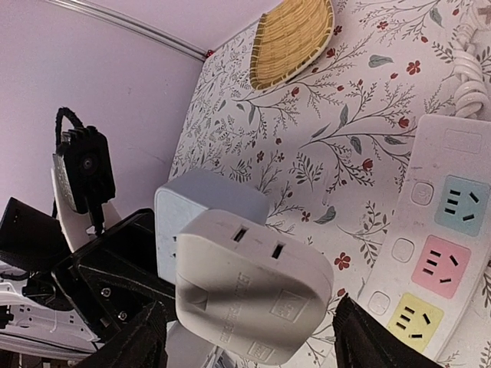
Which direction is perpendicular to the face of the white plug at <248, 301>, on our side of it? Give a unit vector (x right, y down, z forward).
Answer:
x=-0.31, y=0.36, z=-0.88
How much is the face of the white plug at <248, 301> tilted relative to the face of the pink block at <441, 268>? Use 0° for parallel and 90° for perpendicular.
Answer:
50°
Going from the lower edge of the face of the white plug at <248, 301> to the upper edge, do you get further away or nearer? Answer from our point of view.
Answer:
nearer
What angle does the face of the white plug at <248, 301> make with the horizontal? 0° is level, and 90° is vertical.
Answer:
49°
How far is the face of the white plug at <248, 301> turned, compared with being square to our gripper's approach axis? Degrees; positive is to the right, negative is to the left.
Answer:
-18
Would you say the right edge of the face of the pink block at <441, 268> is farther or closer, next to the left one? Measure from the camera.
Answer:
closer
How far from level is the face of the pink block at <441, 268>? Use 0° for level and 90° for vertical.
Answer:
1°
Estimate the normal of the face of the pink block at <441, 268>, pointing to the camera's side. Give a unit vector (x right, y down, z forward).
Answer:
x=-0.81, y=-0.24, z=-0.54
